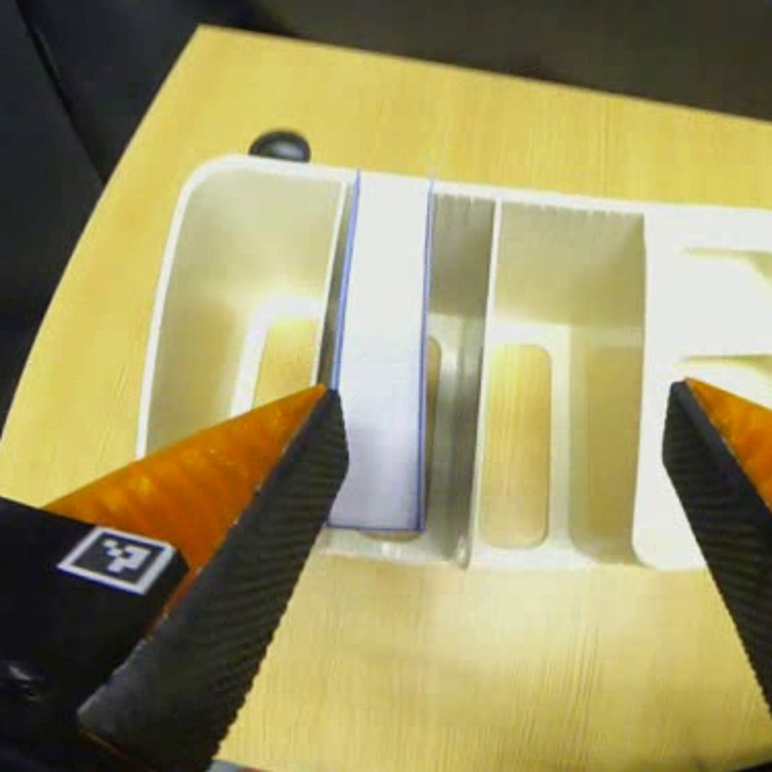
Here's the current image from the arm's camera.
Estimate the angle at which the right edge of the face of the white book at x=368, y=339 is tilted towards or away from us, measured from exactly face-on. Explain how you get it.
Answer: Normal (right, down, forward): (0.05, -0.28, -0.96)
Result: 2° away
